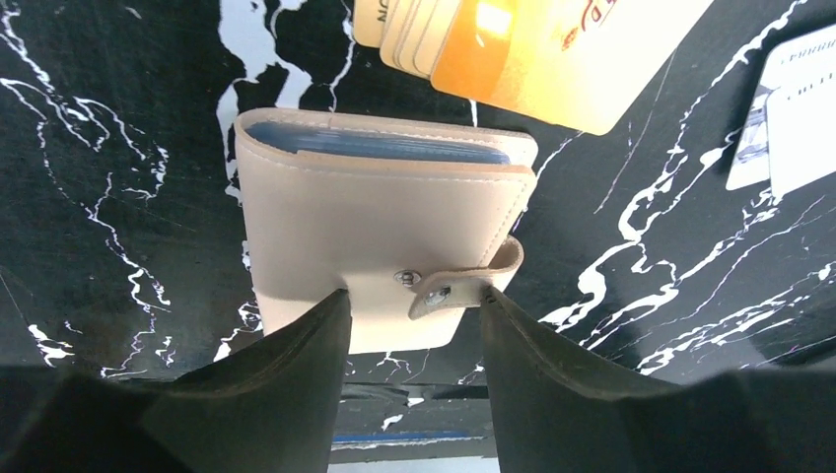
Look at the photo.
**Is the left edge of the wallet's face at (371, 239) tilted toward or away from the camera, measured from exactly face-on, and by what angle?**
Toward the camera by 1 deg.

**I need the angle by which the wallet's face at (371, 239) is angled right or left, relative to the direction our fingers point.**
Right by 4 deg.

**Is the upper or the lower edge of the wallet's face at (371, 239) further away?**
The lower edge.

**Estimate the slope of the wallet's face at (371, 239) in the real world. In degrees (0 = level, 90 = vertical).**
3 deg.

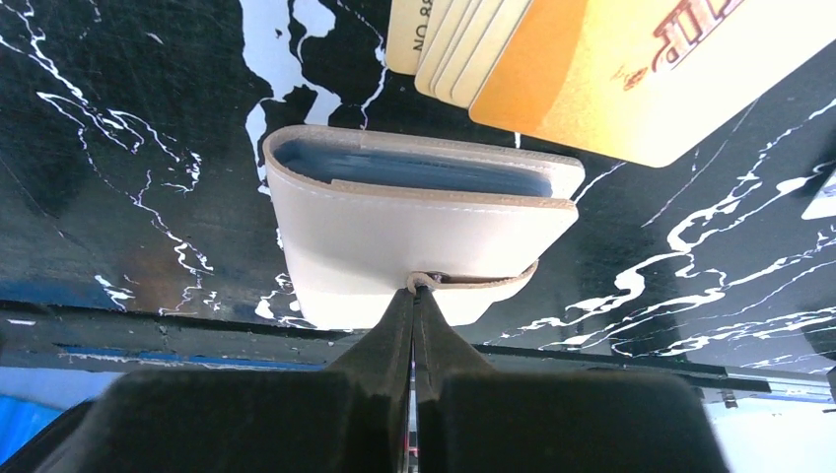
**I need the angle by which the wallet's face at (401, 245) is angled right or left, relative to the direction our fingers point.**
0 deg.

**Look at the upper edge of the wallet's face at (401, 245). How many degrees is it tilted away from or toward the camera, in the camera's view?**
Toward the camera by 60 deg.

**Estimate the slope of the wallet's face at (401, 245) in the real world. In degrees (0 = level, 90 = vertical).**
1 deg.

